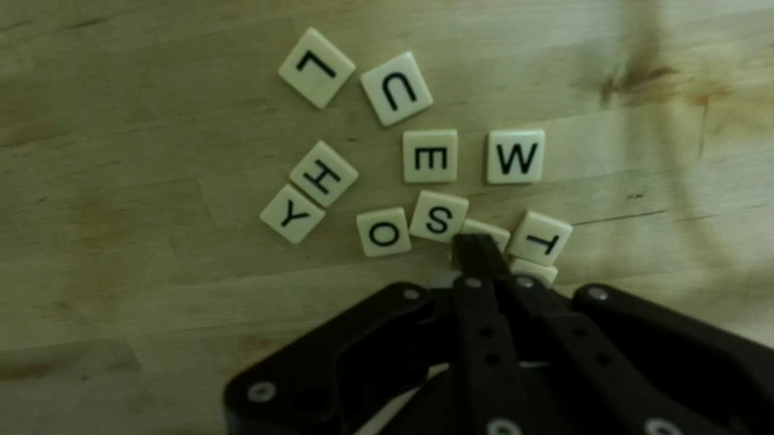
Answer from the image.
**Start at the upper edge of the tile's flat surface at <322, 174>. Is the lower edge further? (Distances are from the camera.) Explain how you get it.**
Normal (right, down, forward): [-0.05, 0.45, -0.89]
Result: Yep.

